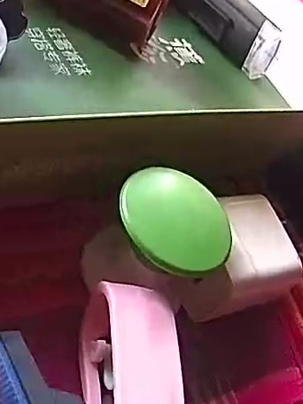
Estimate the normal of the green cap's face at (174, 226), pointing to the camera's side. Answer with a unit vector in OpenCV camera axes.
[0.43, -0.59, -0.69]

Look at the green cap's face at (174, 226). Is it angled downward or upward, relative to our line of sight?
up

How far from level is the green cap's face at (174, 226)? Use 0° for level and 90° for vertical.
1 degree

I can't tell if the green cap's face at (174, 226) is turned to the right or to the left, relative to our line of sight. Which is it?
right

